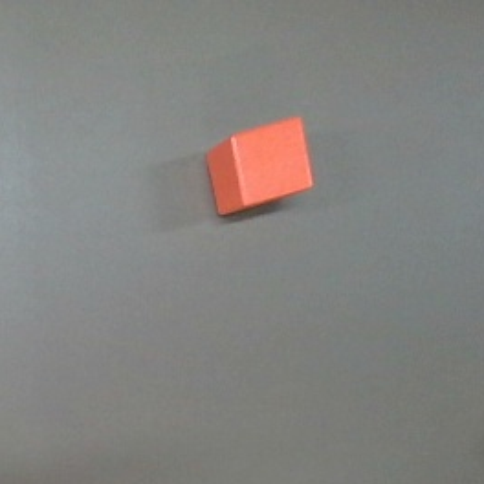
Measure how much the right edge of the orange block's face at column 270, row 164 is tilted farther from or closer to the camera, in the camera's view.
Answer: Farther from the camera by 25°.
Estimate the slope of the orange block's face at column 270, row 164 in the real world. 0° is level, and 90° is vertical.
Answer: 2°.
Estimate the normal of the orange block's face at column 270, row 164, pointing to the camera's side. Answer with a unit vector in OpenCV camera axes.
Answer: [0.40, -0.06, -0.91]
